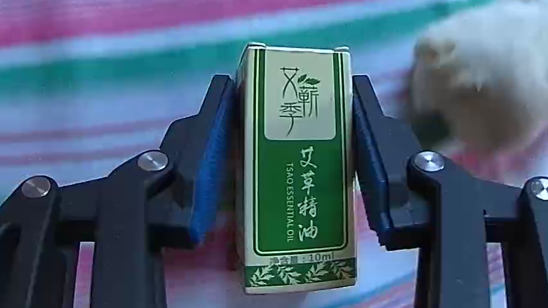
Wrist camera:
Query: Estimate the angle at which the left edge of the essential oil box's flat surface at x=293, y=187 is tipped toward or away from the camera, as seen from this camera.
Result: toward the camera by 7 deg
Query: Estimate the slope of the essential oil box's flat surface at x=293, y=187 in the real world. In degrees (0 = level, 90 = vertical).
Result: 11 deg
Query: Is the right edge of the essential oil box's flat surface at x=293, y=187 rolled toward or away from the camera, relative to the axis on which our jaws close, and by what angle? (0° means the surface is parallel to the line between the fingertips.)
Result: away from the camera by 6 deg
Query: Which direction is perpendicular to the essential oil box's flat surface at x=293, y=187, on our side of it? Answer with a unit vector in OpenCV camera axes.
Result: x=0.07, y=-0.13, z=-0.99
